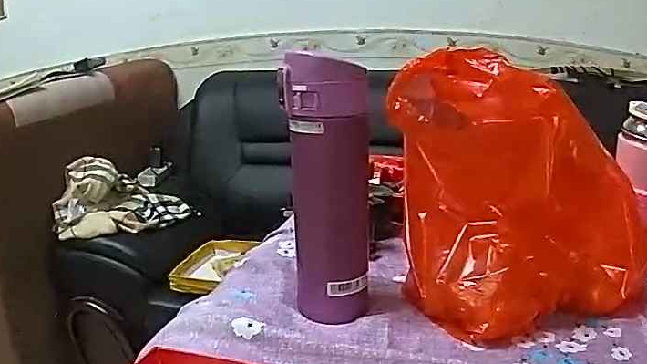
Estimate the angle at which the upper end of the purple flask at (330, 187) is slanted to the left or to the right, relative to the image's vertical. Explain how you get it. Ends: upper (323, 51); lower (332, 325)
Result: 2 degrees left
